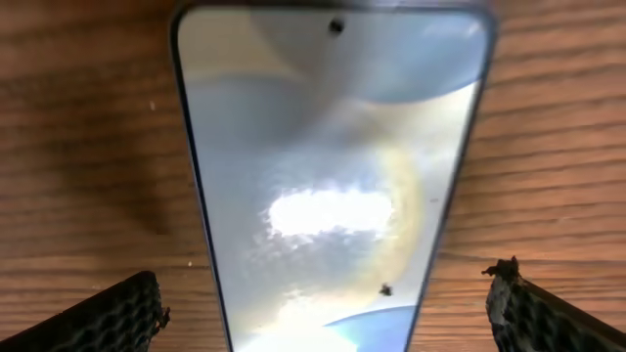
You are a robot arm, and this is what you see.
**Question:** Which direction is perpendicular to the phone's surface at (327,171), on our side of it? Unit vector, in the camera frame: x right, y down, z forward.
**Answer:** x=0.05, y=0.48, z=-0.88

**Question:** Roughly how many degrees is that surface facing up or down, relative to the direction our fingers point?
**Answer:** Down by 3°.

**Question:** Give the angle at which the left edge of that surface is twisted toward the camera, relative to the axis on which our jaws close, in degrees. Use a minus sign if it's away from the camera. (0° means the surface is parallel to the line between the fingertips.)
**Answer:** 3

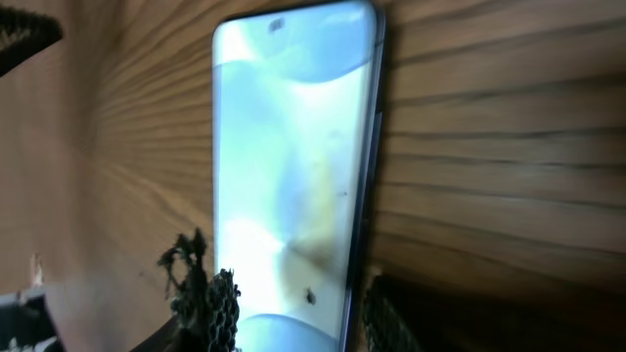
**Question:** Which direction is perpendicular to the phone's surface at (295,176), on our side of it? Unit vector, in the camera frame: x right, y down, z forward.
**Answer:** x=-0.64, y=0.12, z=-0.76

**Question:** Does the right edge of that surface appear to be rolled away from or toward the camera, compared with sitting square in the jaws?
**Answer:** Toward.

